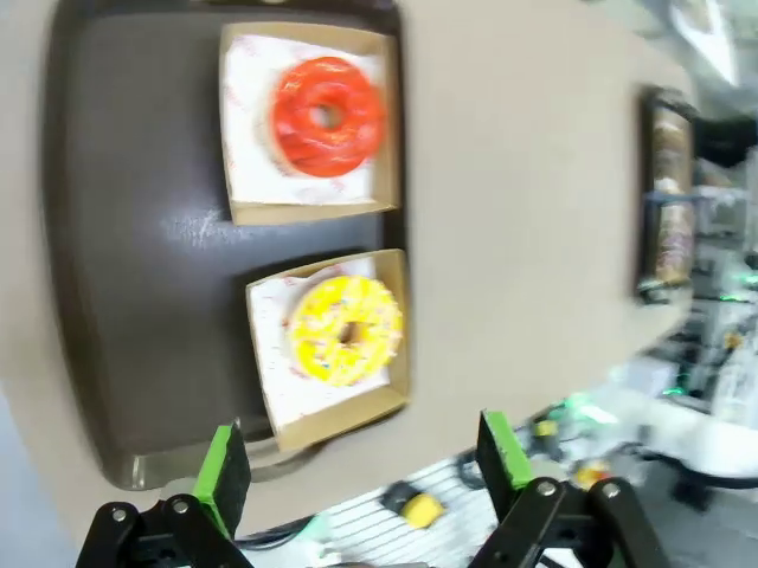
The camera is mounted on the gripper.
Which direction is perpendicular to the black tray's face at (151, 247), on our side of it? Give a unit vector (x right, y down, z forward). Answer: x=0.51, y=0.16, z=-0.84
